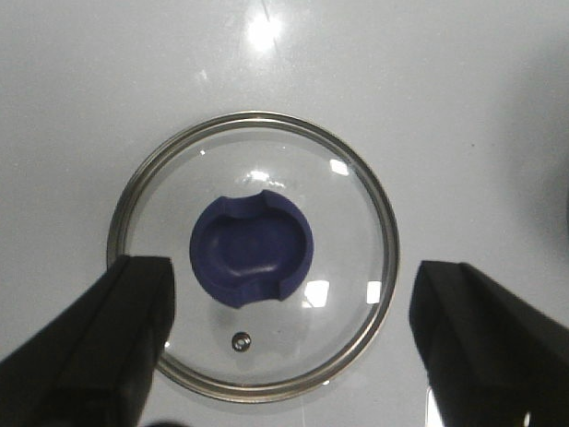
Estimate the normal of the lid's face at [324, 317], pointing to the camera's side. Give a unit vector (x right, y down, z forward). [0.00, -0.10, -0.99]
